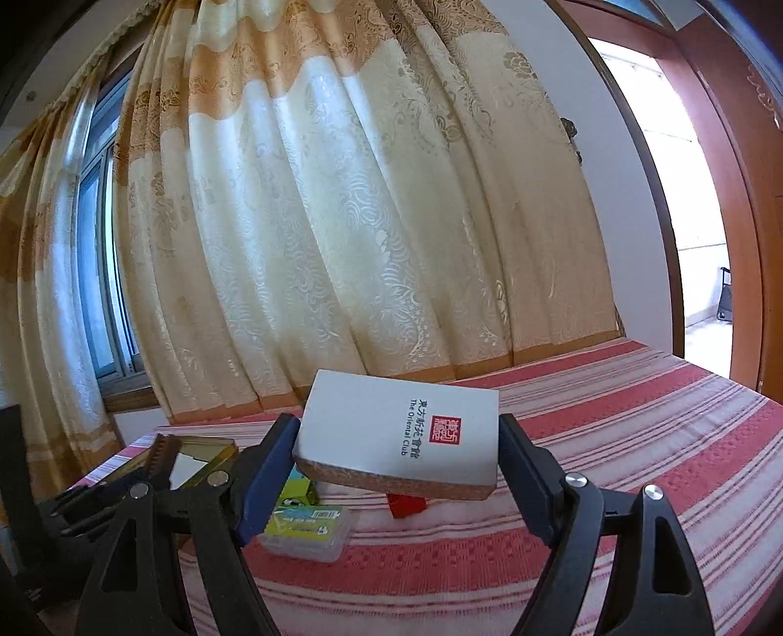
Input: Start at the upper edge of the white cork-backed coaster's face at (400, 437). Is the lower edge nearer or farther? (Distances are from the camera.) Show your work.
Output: Normal (right, down, forward): x=-0.04, y=-0.71, z=-0.70
Result: Nearer.
